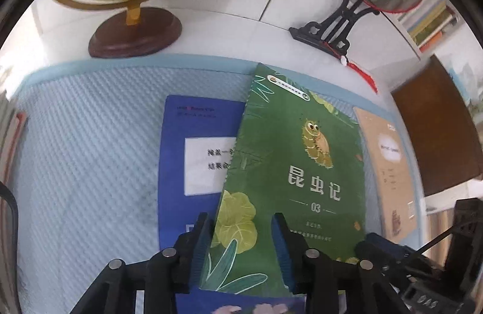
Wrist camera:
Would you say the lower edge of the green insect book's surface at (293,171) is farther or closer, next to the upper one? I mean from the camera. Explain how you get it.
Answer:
Normal (right, down, forward): x=0.32, y=-0.37, z=-0.87
Result: Closer.
